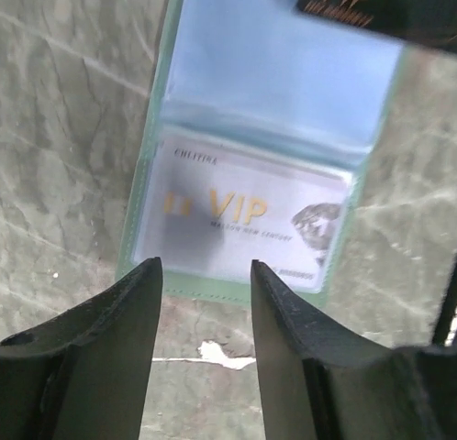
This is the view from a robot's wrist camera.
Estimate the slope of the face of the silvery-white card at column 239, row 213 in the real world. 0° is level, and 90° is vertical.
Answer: 0 deg
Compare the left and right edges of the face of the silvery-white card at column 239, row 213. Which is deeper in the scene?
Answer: Right
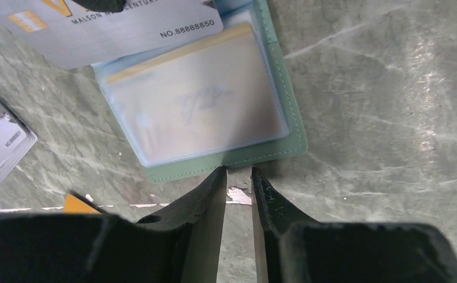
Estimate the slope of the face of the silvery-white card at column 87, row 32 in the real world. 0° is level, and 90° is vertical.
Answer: 39 deg
